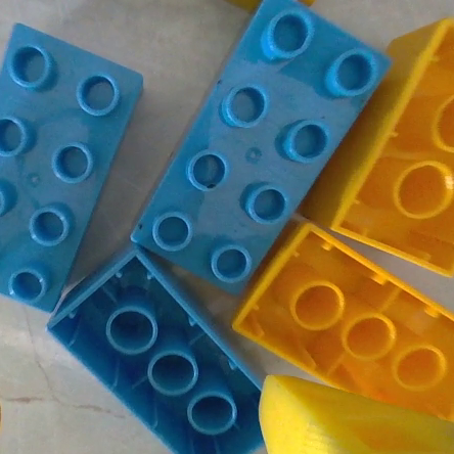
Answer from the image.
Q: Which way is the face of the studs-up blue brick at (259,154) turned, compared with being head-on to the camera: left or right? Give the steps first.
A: Normal (right, down, forward): [0.16, 0.19, -0.97]
Result: Right.
